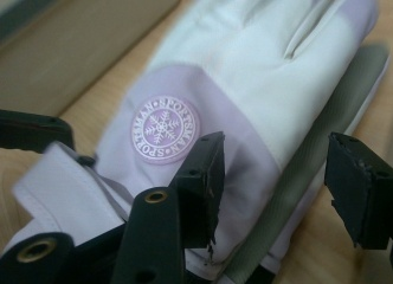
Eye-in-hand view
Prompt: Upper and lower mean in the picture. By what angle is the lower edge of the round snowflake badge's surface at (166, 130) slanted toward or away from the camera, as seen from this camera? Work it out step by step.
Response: Normal (right, down, forward): [-0.20, -0.16, -0.97]
Result: Toward by 12 degrees.

